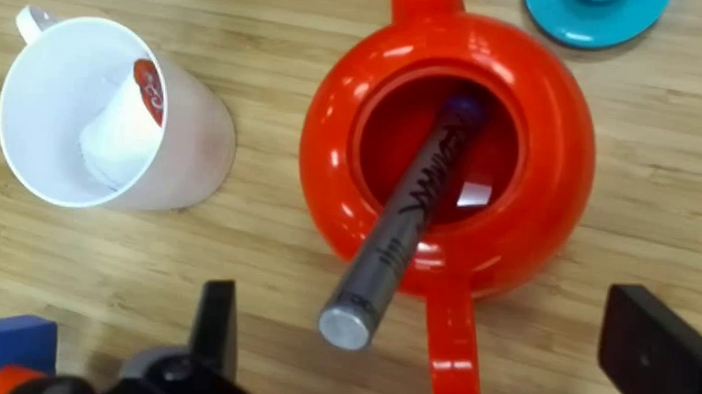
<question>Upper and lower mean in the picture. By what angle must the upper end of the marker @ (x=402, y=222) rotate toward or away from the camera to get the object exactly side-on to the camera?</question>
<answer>turn it toward the camera by 54 deg</answer>
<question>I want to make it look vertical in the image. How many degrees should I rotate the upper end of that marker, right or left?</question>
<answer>turn it left by 28 deg</answer>
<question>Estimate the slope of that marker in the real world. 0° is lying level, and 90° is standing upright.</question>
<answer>51 deg</answer>
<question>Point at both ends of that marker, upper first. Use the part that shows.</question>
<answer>(x=470, y=94) and (x=336, y=346)</answer>
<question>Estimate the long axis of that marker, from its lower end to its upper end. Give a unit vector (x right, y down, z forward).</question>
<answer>x=0.35, y=-0.53, z=0.77</answer>
